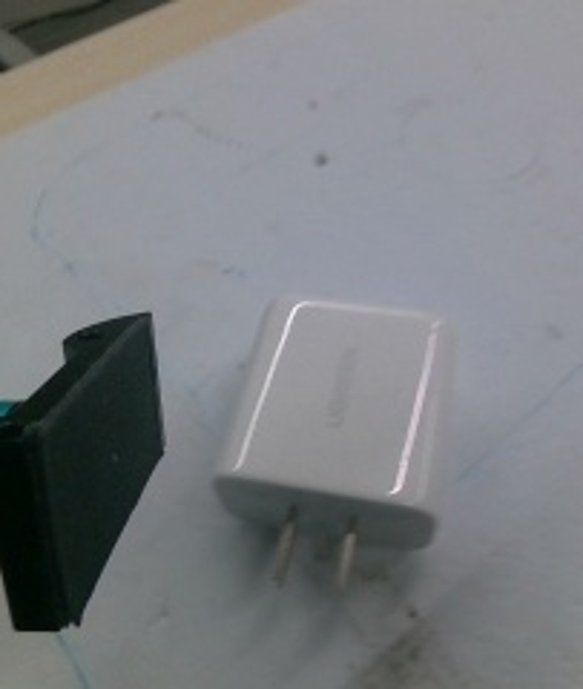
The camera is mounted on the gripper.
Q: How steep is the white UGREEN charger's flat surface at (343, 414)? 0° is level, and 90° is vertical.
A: 0°
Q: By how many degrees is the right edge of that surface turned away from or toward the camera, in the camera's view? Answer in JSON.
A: {"direction": "none", "degrees": 0}
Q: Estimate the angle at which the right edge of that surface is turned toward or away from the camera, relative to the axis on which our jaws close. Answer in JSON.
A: {"direction": "toward", "degrees": 1}
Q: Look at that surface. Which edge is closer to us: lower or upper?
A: Lower
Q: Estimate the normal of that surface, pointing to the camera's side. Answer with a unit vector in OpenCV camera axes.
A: x=-0.07, y=-0.60, z=-0.80
